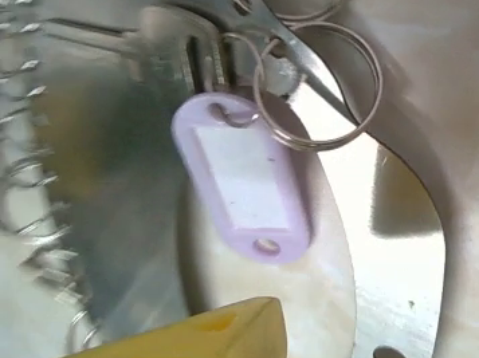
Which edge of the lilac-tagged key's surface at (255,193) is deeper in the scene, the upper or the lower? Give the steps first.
Normal (right, down, forward): x=-0.31, y=0.70, z=-0.64
Result: Lower.
